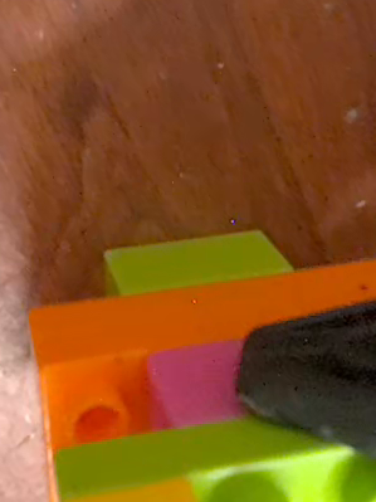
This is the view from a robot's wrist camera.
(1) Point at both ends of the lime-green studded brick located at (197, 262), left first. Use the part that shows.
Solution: (105, 273) and (290, 250)
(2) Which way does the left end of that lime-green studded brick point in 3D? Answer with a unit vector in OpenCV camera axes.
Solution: x=-0.97, y=0.11, z=-0.21
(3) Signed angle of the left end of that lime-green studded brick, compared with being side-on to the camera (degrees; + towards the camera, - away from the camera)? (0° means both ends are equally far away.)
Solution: 13
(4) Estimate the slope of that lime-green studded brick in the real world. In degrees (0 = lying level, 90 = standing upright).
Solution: 1 deg
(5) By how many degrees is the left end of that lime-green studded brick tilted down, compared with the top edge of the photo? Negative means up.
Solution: 7
